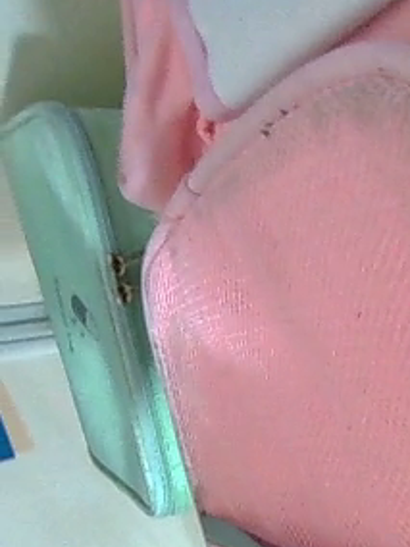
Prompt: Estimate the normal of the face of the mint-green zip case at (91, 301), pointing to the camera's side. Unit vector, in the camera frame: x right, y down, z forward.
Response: (-0.94, 0.17, -0.30)

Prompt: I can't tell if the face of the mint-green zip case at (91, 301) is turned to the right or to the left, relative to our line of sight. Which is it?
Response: left

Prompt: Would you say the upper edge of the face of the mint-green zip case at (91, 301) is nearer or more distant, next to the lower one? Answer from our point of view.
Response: nearer

